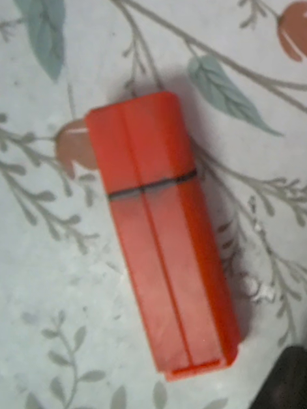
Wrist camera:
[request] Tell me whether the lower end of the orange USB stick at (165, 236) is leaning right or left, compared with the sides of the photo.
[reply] Right.
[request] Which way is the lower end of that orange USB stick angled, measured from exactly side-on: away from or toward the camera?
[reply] Away from the camera.
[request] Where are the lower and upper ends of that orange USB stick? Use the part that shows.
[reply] (206, 378) and (126, 100)
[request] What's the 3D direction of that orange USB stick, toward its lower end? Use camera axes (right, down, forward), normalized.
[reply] x=0.29, y=0.95, z=0.12
